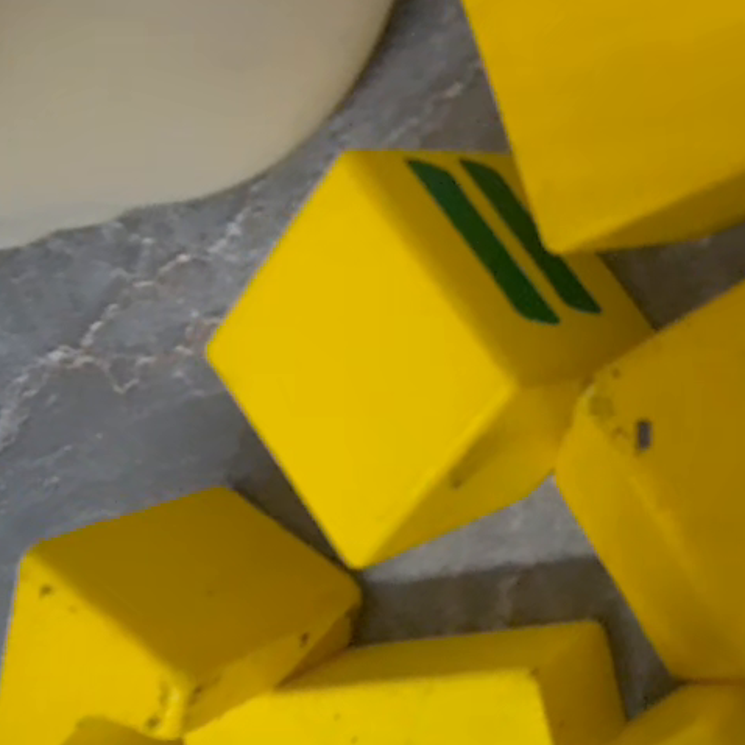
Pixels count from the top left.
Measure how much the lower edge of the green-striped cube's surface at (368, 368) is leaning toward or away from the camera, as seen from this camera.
14 degrees away from the camera.
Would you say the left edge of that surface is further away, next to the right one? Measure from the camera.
Yes.
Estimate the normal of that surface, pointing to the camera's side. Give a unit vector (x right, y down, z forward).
[-0.67, 0.18, -0.72]
